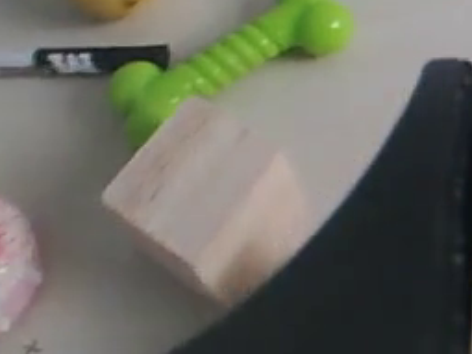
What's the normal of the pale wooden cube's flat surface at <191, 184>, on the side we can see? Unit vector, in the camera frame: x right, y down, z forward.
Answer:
(-0.15, -0.46, -0.88)
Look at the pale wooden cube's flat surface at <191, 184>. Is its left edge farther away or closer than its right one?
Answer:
farther away
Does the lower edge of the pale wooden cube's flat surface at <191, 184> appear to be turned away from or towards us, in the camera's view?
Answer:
towards
